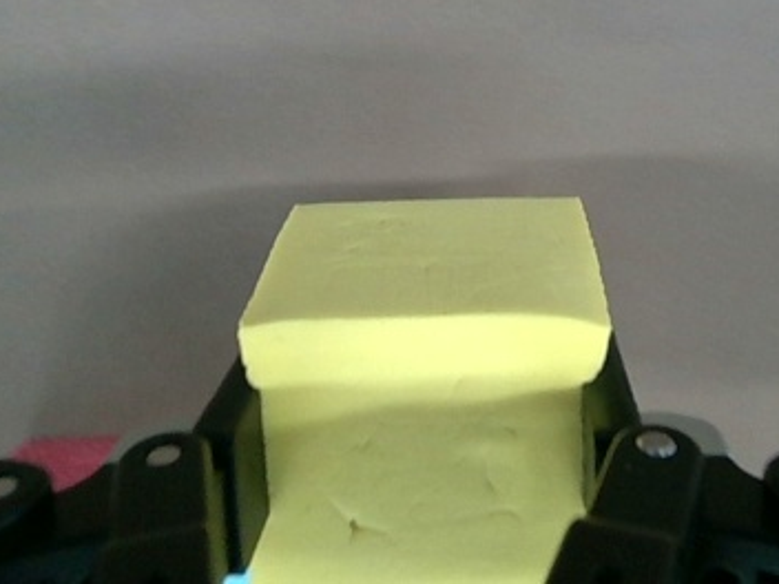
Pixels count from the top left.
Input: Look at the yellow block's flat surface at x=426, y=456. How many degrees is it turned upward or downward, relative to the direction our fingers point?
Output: 8 deg up
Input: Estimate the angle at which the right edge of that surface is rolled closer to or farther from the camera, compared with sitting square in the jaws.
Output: 1 deg closer
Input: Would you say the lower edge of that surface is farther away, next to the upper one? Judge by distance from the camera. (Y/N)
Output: Y
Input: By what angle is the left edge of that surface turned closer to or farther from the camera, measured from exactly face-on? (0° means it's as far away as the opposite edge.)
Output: 4 deg farther
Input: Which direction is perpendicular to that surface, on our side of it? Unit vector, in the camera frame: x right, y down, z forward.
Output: x=-0.11, y=0.25, z=-0.96
